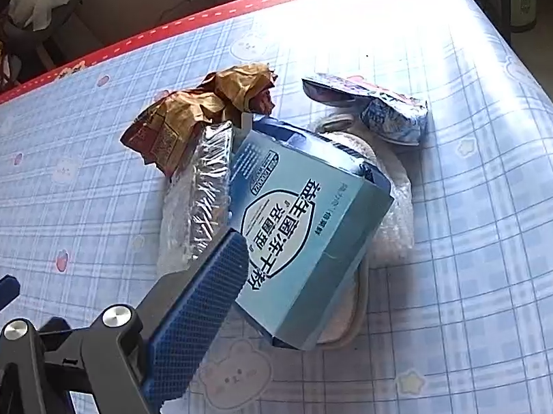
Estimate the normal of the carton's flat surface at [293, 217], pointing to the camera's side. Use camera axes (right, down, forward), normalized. (-0.62, -0.41, -0.67)
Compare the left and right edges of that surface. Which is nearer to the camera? Right
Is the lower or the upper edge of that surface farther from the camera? Upper
